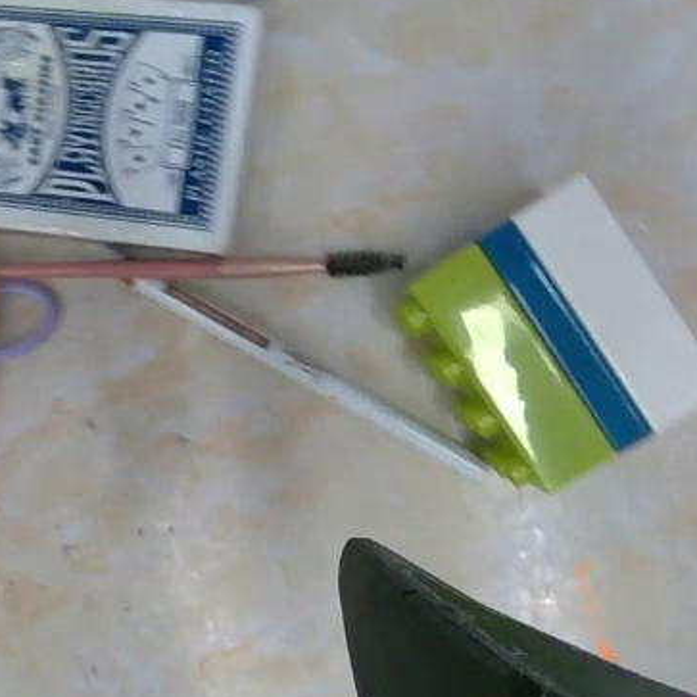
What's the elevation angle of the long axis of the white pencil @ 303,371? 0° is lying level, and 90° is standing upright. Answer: 0 degrees.
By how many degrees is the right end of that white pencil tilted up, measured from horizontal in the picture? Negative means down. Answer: -29
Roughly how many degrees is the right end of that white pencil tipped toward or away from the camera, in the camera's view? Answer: 2 degrees away.
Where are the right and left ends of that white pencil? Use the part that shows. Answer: 486,474 and 131,275
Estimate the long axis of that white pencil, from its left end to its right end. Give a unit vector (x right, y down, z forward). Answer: x=0.87, y=0.50, z=0.06
